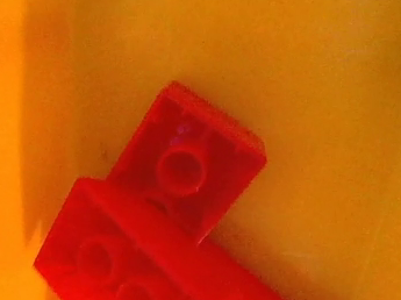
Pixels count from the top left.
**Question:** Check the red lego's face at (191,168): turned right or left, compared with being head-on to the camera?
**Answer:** Left.

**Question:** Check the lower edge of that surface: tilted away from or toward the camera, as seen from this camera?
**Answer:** Away.

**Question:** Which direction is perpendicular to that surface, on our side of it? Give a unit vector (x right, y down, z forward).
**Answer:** x=-0.22, y=0.16, z=-0.96

